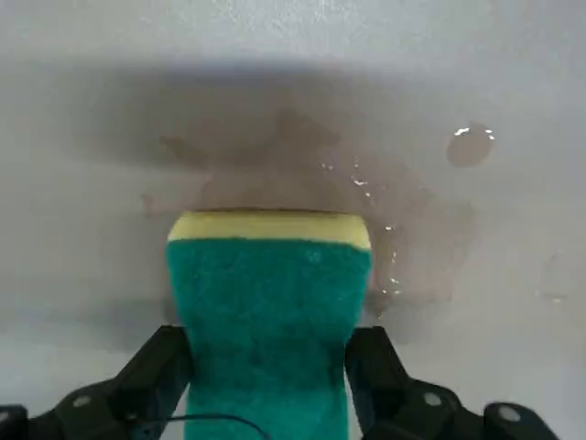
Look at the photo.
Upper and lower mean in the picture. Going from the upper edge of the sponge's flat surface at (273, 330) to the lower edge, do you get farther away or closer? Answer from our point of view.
farther away
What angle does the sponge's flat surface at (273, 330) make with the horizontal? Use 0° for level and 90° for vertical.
9 degrees
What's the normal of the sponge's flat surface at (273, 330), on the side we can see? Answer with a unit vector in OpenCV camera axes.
[0.02, 0.26, -0.97]
